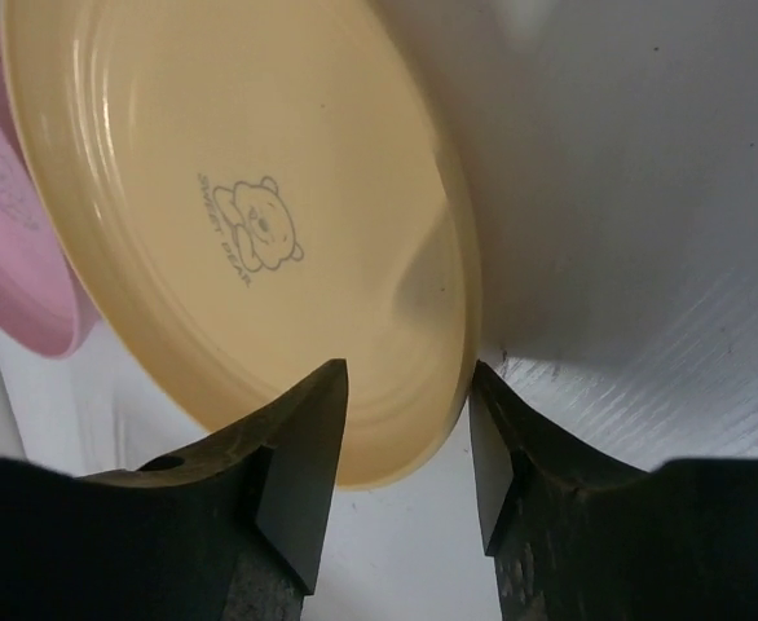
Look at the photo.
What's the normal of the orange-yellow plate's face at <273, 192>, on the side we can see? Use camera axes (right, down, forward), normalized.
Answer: x=-0.57, y=0.44, z=-0.69
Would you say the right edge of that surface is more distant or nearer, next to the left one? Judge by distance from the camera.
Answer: nearer
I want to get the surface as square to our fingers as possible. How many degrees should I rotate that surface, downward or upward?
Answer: turn it down by 20°
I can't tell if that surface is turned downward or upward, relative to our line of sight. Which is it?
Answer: down
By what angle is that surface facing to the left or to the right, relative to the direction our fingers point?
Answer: left by 32°
